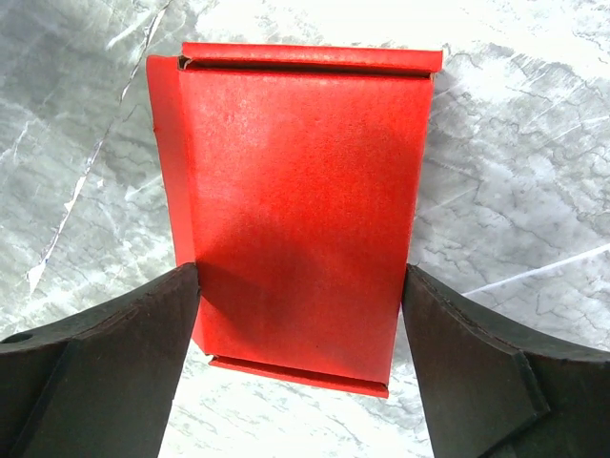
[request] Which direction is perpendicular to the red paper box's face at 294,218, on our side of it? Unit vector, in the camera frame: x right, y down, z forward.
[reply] (-0.19, 0.38, -0.90)
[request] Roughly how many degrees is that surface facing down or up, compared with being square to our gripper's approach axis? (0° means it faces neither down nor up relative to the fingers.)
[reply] 28° up
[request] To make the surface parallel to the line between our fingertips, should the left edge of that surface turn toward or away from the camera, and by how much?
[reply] turn it 10° toward the camera
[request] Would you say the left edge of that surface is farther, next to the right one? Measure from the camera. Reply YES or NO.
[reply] YES
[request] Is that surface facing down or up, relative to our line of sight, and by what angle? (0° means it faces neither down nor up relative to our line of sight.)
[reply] 21° down
